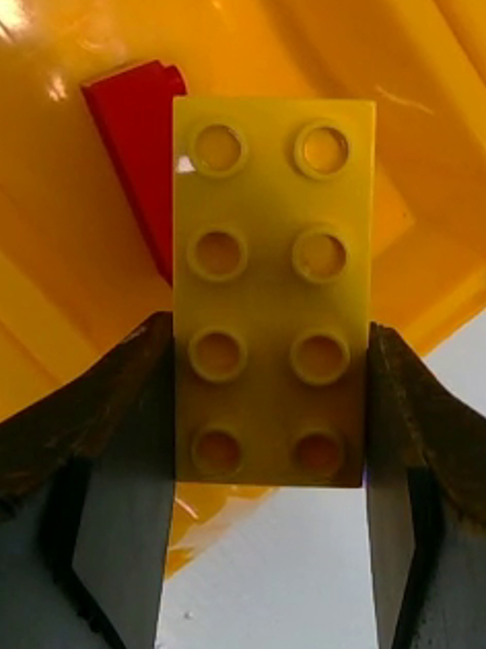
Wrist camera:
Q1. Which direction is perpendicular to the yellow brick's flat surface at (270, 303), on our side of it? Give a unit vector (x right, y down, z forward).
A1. [-0.07, 0.18, -0.98]

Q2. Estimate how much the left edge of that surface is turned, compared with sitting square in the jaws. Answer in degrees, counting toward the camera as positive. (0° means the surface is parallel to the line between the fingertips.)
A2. 1

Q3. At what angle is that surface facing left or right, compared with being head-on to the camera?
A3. 2° left

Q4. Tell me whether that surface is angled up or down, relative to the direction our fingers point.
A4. Up

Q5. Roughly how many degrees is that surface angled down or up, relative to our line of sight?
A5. 9° down

